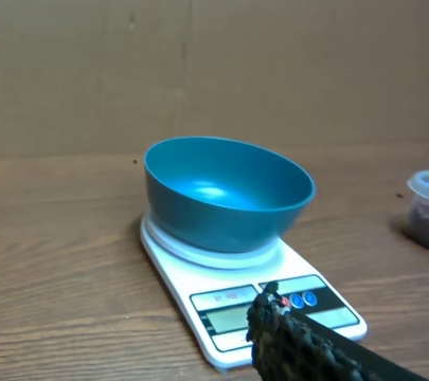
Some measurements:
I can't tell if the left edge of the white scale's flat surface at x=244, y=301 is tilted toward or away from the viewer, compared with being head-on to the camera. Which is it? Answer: Toward the viewer.
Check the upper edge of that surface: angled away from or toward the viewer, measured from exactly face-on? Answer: Away from the viewer.
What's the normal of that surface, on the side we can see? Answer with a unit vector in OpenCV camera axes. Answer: x=0.26, y=-0.80, z=-0.54
